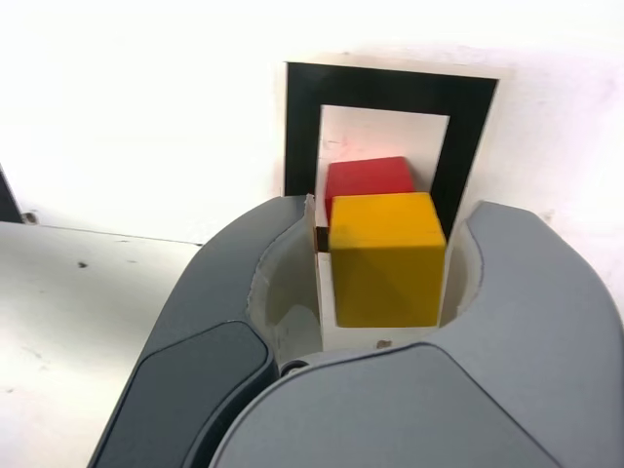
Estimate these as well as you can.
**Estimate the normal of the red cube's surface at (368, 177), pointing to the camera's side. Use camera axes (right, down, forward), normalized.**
[-0.13, -0.81, -0.57]

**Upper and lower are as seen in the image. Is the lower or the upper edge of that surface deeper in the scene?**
upper

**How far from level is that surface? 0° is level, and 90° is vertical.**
87°

